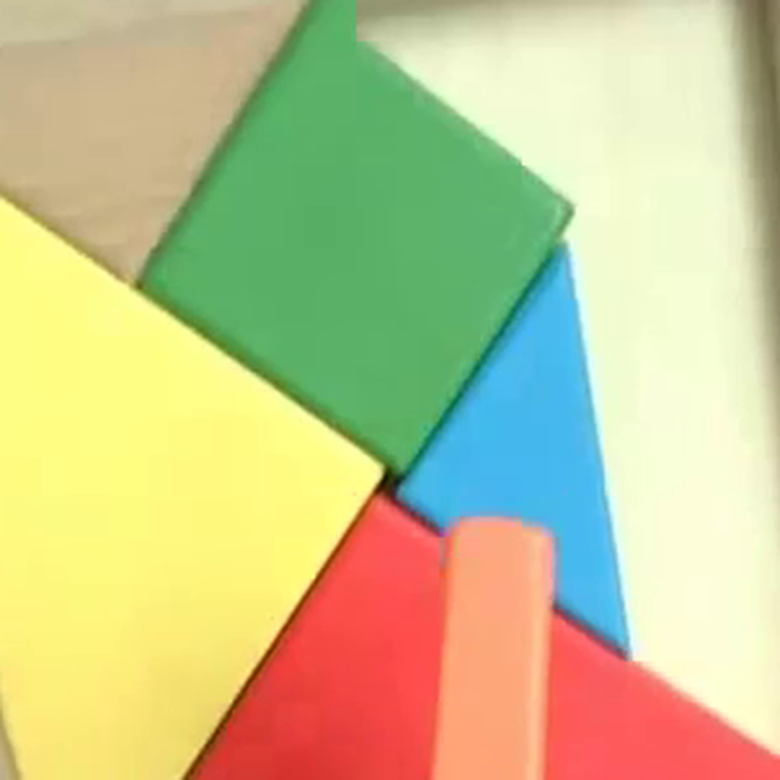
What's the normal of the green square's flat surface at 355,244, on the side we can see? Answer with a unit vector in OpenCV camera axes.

[-0.05, -0.02, -1.00]

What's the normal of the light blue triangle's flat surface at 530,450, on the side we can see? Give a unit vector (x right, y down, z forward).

[-0.03, -0.01, -1.00]

